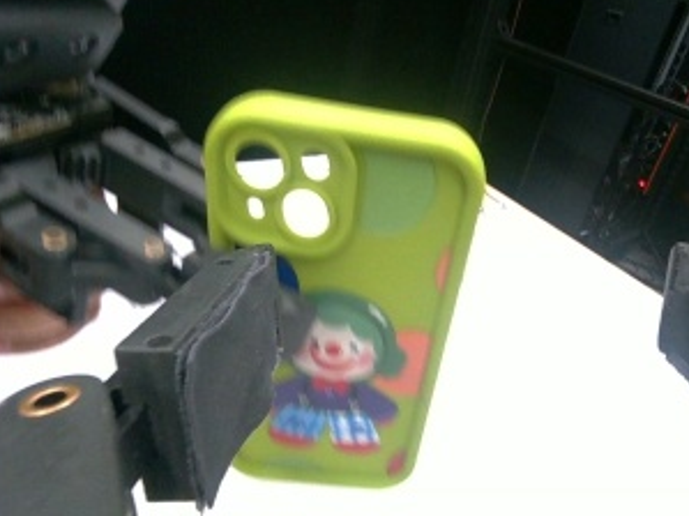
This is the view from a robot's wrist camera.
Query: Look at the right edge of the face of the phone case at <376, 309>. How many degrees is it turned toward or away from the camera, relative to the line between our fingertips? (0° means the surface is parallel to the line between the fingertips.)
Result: 1 deg away from the camera
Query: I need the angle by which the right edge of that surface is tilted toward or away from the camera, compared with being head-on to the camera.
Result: 4 deg toward the camera
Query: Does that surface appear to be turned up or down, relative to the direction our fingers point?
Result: down
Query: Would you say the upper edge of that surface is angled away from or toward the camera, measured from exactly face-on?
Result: toward the camera
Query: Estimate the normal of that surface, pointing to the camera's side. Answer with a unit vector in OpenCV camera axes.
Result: (-0.12, 0.52, -0.85)
